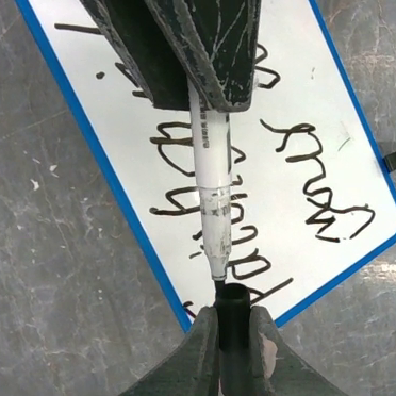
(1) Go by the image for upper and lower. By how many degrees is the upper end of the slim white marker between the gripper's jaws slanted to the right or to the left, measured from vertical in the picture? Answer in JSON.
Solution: {"direction": "left", "degrees": 3}
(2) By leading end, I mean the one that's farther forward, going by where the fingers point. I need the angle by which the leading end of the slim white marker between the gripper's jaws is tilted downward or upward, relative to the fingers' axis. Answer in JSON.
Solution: {"direction": "up", "degrees": 65}
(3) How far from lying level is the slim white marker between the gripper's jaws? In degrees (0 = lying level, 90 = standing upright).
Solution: 14 degrees
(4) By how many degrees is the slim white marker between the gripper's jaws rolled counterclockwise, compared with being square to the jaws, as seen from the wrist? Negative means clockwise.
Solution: 2
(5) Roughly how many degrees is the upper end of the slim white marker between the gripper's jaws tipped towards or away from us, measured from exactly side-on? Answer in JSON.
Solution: {"direction": "towards", "degrees": 18}
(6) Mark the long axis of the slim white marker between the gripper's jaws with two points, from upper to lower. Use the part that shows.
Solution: (207, 81) and (219, 281)
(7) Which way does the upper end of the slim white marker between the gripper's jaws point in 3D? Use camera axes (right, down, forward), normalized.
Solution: [-0.07, -0.95, -0.32]
